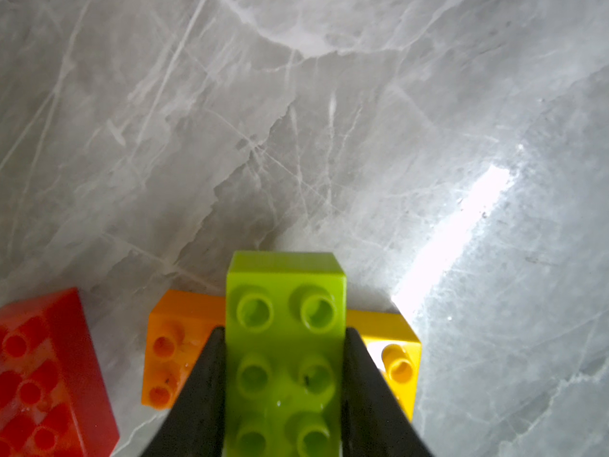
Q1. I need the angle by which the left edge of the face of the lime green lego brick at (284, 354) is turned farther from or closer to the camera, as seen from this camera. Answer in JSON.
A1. {"direction": "closer", "degrees": 1}

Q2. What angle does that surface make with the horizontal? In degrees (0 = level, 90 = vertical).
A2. 8 deg

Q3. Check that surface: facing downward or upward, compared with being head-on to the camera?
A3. Down

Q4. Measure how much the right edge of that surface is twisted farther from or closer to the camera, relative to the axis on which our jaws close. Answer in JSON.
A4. {"direction": "farther", "degrees": 1}

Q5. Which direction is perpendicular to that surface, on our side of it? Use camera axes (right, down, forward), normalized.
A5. (0.08, 0.11, -0.99)

